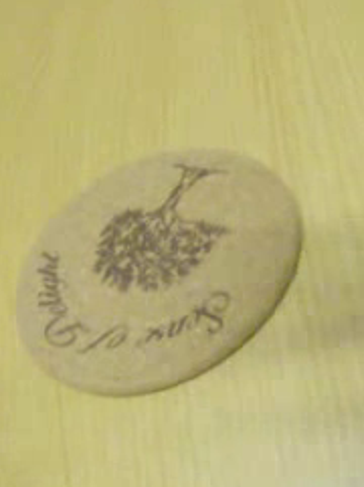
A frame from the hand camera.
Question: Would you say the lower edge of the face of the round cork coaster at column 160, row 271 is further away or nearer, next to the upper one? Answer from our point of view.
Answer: nearer

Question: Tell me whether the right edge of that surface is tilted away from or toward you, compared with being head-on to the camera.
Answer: toward

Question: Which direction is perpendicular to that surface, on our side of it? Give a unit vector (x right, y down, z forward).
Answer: (-0.36, -0.57, -0.74)

